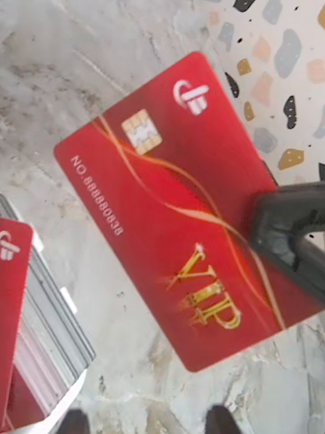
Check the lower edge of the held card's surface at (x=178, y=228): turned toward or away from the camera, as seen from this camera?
away

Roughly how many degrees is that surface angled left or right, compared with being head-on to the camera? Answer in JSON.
{"direction": "left", "degrees": 5}

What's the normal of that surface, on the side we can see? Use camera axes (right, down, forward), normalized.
x=-0.12, y=0.30, z=-0.95

